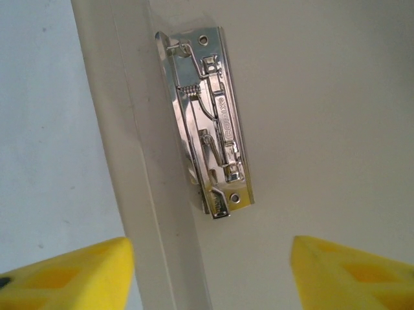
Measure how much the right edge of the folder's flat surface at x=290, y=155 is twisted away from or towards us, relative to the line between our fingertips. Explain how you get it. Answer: Normal (right, down, forward): x=0.08, y=0.03, z=-1.00
Line between the fingertips: x=1.00, y=-0.02, z=-0.02
Result: 6° away from us
